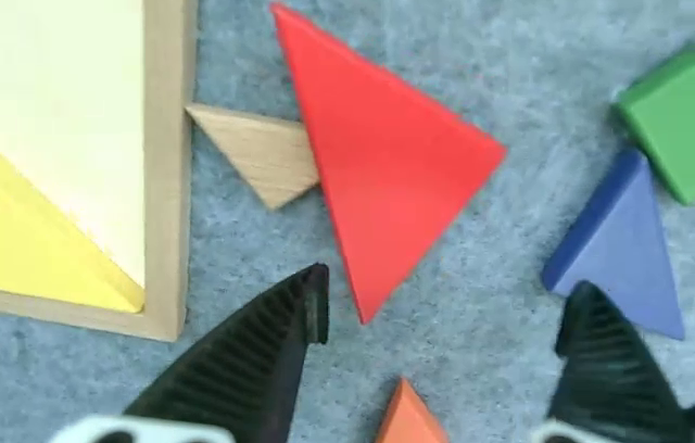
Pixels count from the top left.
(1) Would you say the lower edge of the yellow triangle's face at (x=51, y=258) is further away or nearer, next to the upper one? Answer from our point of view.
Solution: Further away
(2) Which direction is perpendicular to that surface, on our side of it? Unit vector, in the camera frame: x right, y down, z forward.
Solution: [-0.05, 0.50, -0.87]
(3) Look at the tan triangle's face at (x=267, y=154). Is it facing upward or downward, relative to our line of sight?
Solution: Downward
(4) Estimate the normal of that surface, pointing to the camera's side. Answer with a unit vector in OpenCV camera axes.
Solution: [-0.03, 0.49, -0.87]
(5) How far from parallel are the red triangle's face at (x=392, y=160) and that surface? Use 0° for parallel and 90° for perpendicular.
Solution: 7 deg
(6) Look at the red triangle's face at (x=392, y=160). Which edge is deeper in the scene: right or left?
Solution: The right edge
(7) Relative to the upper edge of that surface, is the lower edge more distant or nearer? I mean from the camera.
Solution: More distant
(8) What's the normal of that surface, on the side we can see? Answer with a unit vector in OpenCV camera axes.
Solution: [0.09, 0.49, -0.87]
